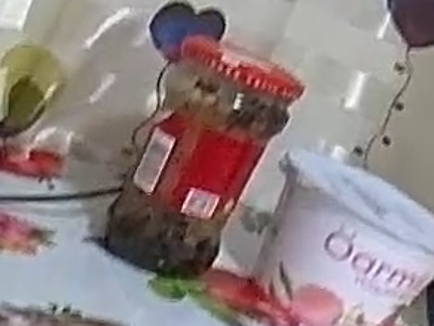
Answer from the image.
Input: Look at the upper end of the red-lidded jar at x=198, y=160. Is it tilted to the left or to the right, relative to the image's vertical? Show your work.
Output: Ends: upper x=248, y=52; lower x=149, y=270
Result: Right.
